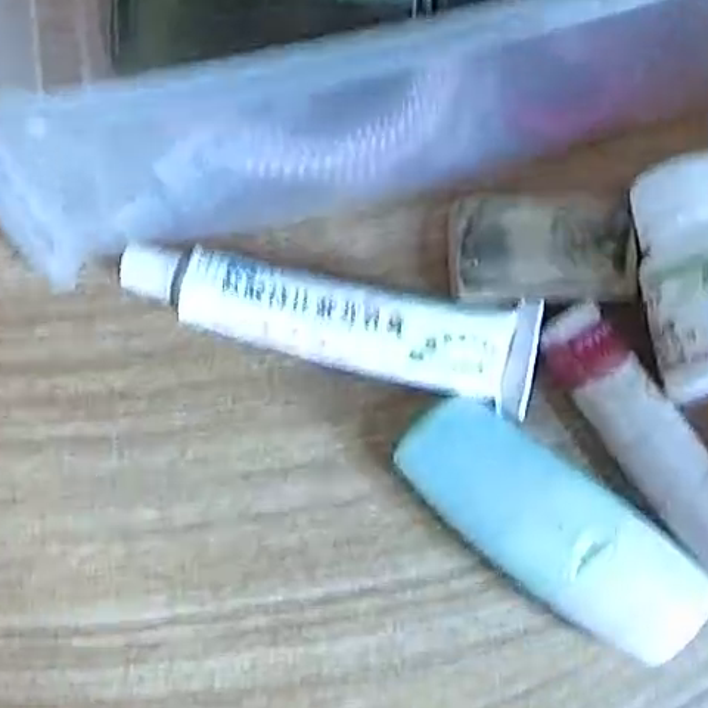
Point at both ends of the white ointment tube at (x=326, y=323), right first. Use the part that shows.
(x=536, y=371) and (x=121, y=258)

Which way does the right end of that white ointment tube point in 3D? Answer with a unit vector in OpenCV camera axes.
(0.96, 0.26, 0.06)

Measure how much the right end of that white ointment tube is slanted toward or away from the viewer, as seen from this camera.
away by 1°

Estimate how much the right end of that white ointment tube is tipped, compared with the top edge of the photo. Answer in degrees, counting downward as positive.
15

